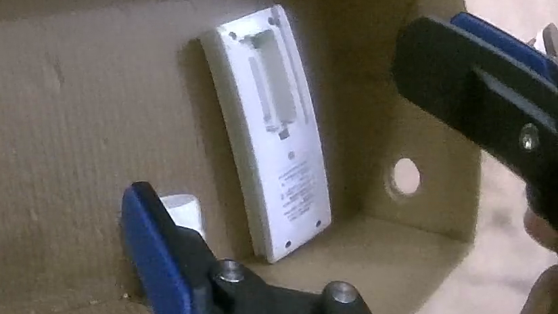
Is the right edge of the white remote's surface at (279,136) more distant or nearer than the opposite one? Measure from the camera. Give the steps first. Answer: Normal (right, down, forward): (0.62, 0.07, -0.78)
Result: More distant
